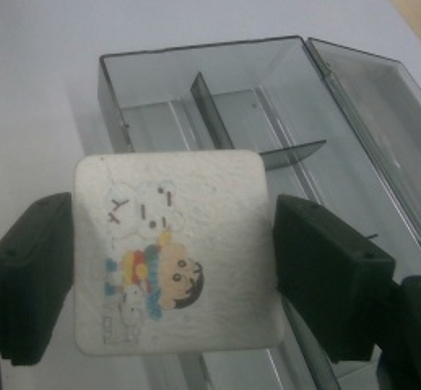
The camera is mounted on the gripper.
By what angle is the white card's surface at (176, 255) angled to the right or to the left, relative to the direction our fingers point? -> 1 deg to the right
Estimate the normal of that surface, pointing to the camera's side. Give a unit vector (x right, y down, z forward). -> (0.20, -0.20, -0.96)
